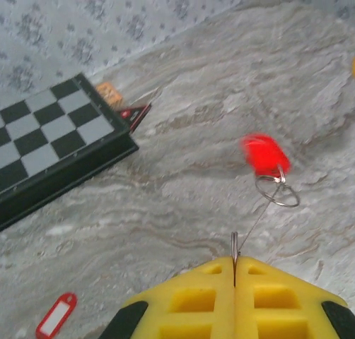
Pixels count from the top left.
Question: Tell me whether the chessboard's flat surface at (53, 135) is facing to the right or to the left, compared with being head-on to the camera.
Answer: To the left.

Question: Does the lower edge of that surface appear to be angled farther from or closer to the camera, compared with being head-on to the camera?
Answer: Closer to the camera.

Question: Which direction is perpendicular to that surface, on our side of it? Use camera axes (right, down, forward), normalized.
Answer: (-0.19, -0.56, -0.80)

